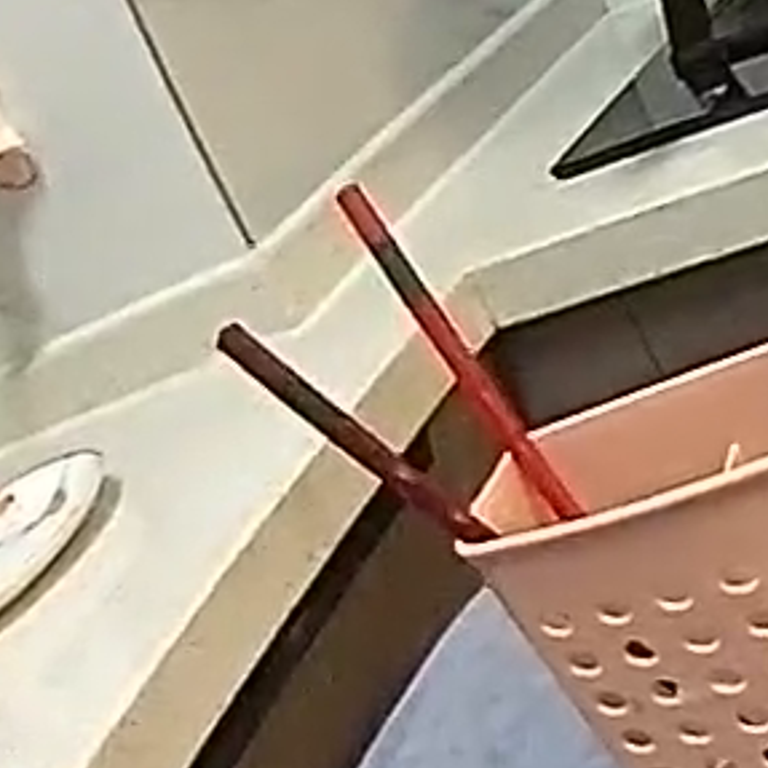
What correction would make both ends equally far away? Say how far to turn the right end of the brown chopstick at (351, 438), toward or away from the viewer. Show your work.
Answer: Ends: right (485, 544); left (220, 329)
Axis, left to right (right, down, forward): [0.79, 0.62, 0.01]
Result: Turn it 1° toward the viewer
